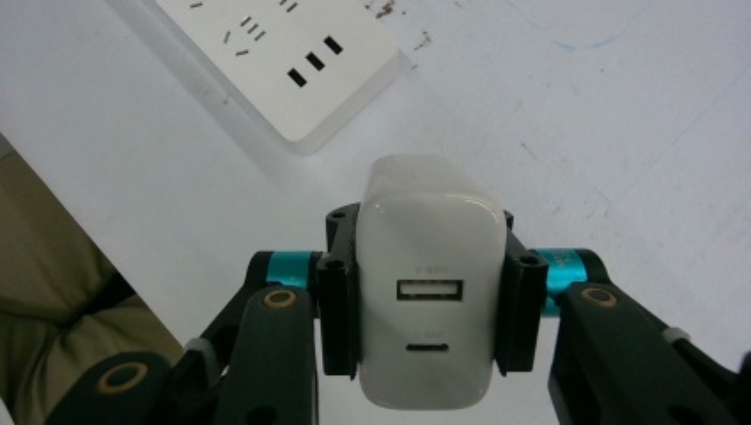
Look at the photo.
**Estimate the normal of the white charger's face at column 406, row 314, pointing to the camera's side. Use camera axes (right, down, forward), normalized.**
(-0.01, 0.29, -0.96)

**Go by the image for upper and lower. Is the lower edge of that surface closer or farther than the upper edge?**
farther

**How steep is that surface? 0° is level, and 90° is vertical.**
22 degrees

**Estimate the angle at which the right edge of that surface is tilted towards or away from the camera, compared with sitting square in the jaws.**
1 degree towards the camera

